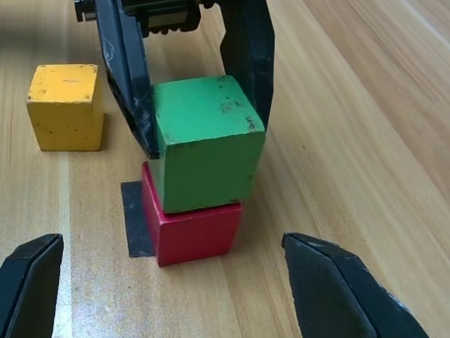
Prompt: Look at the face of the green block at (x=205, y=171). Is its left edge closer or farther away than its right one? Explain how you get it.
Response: Normal (right, down, forward): (0.29, 0.66, -0.69)
Result: Closer

